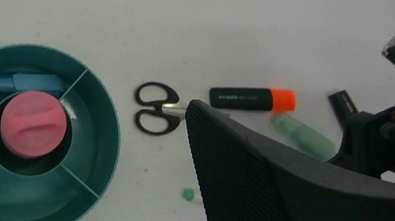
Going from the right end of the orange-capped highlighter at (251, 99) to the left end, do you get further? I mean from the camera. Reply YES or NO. NO
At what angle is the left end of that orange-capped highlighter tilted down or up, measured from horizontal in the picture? 3° up
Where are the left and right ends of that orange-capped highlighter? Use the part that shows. (209, 97) and (295, 102)
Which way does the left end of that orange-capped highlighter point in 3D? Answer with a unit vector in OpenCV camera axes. [-0.91, -0.04, -0.41]
